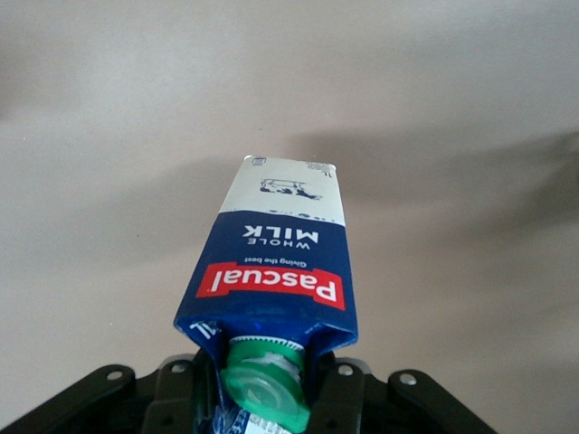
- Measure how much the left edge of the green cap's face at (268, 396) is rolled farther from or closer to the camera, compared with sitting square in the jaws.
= 13° farther.
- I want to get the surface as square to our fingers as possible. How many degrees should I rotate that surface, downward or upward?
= Turn it 21° up.
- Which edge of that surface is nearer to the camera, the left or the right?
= Right.
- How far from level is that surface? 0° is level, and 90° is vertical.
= 14°.
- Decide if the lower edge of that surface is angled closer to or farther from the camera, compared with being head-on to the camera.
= Farther.
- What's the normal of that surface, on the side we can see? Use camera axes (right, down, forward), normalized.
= (-0.23, 0.42, -0.88)
